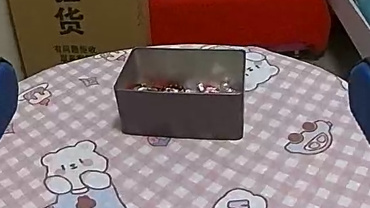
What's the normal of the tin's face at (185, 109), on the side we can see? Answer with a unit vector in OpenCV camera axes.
(-0.14, 0.61, -0.78)
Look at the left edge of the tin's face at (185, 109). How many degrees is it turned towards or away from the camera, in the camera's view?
10 degrees away from the camera
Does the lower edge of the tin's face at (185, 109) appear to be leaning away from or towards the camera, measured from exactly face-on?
away from the camera
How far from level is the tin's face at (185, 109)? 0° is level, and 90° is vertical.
89 degrees
